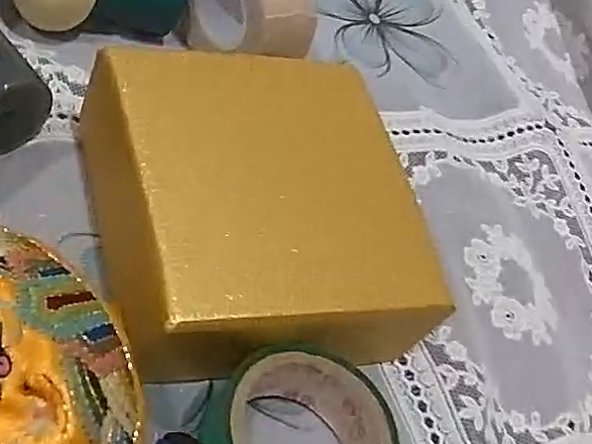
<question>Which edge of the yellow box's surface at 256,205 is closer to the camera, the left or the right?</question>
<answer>Left</answer>
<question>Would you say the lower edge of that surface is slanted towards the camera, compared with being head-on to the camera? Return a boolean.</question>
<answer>True</answer>
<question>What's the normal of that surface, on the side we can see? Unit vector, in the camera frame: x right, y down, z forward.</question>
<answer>[0.43, -0.52, -0.74]</answer>
